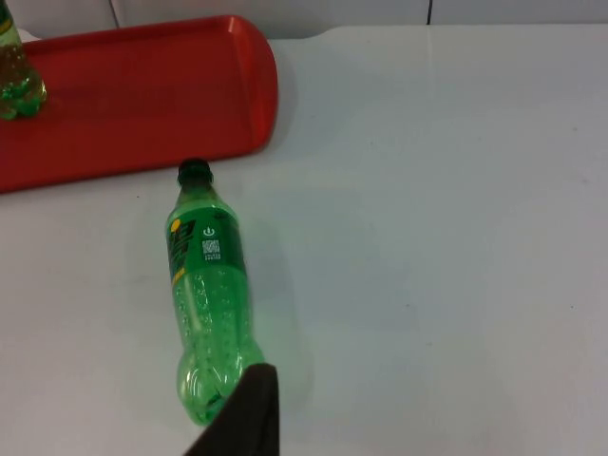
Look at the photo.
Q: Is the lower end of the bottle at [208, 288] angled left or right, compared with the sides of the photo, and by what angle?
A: 6 degrees right
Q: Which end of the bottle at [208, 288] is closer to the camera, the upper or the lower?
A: lower
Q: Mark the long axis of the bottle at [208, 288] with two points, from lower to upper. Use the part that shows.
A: [221, 422] and [194, 159]
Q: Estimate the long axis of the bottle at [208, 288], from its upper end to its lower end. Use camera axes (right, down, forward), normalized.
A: x=0.18, y=0.78, z=-0.60
